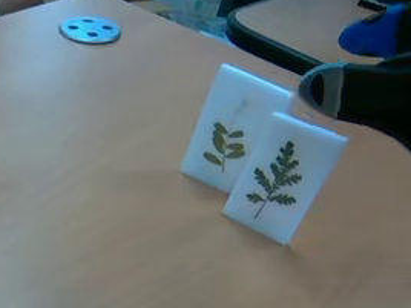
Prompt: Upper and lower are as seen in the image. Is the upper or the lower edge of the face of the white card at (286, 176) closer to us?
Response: The upper edge

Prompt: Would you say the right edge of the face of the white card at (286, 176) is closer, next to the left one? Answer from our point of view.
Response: Yes

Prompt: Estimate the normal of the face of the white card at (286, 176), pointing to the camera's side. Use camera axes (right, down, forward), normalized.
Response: x=-0.42, y=0.30, z=-0.85

